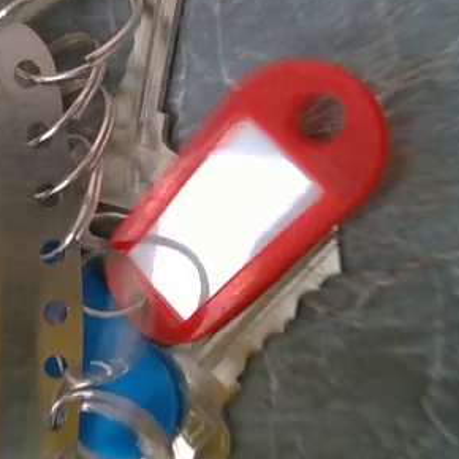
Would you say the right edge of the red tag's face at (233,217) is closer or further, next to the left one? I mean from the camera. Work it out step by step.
Normal (right, down, forward): [-0.40, 0.09, -0.91]
Result: Closer
